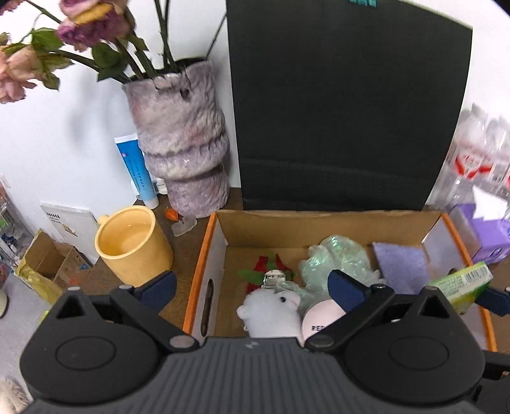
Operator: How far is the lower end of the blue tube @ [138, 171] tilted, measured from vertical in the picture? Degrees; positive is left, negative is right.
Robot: -22
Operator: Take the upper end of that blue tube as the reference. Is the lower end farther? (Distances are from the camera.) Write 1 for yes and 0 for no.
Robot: 1
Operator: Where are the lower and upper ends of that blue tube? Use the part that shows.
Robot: [154, 208] and [123, 133]
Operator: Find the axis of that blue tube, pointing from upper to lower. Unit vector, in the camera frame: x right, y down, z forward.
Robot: x=0.10, y=0.75, z=0.65
